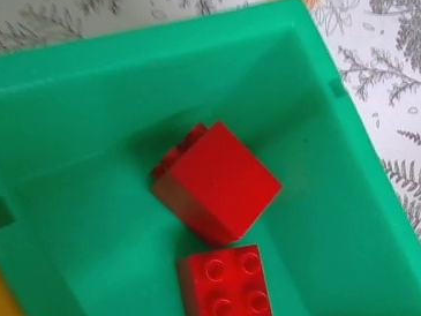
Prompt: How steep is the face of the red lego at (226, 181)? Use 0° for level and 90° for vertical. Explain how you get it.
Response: Normal (right, down, forward): x=0.34, y=-0.27, z=-0.90
Up: x=0.36, y=-0.31, z=-0.88
Result: 3°

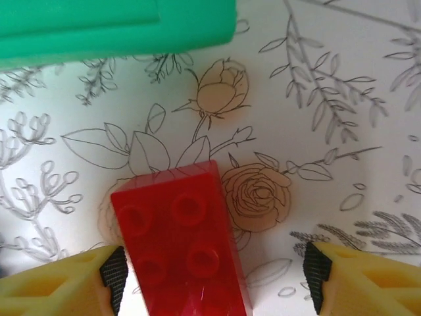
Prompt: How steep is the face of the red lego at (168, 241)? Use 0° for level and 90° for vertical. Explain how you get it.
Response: Normal (right, down, forward): x=-0.03, y=0.17, z=-0.99
Up: x=-0.09, y=0.19, z=-0.98
Result: 3°

